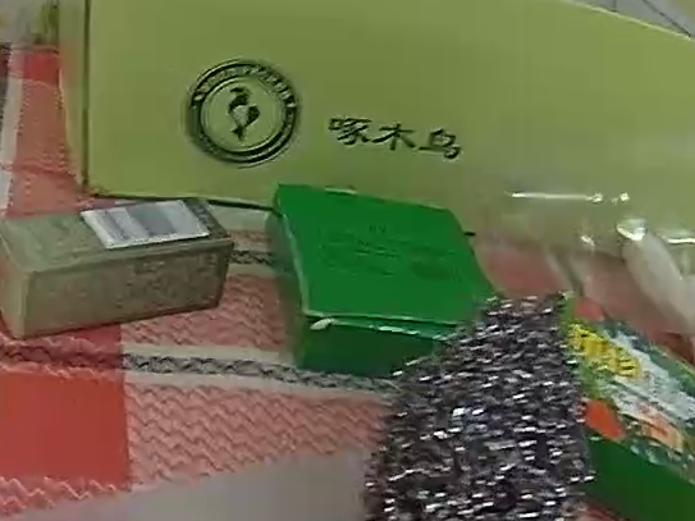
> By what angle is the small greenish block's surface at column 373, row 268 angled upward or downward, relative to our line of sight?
55 degrees upward
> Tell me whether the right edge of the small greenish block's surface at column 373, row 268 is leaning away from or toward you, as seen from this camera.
away from me
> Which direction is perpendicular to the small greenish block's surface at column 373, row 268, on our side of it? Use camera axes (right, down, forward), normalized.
x=0.26, y=-0.79, z=-0.56
